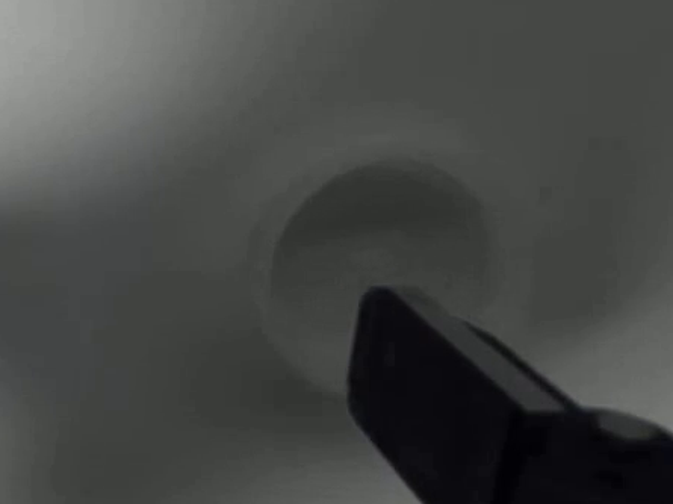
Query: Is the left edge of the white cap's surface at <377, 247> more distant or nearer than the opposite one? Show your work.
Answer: Normal (right, down, forward): [0.33, 0.26, -0.91]
Result: nearer
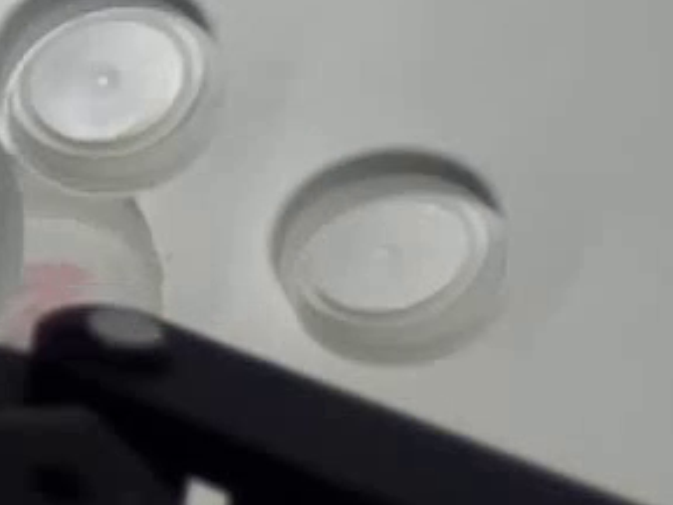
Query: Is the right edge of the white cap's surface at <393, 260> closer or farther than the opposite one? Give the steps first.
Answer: Normal (right, down, forward): [0.33, 0.55, -0.77]
Result: farther
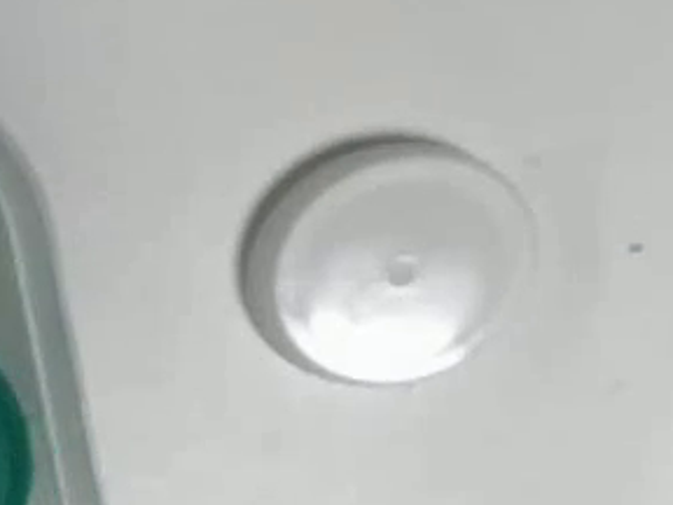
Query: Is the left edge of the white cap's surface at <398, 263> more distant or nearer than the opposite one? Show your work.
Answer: Normal (right, down, forward): [0.42, 0.14, -0.90]
Result: nearer
